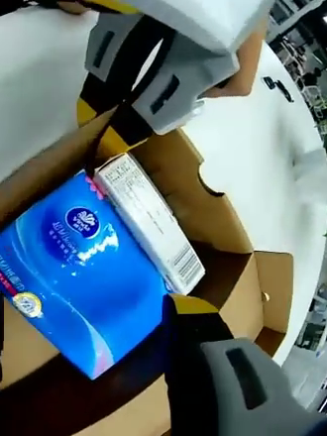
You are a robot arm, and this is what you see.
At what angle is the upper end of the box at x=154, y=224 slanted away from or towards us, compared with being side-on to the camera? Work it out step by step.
Ends: upper x=110, y=160; lower x=193, y=290
Axis, lower to upper (right, down, forward): [-0.53, -0.80, -0.28]
Result: 18° towards
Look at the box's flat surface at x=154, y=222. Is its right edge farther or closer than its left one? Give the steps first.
Normal (right, down, forward): [0.57, -0.09, -0.82]
Result: farther
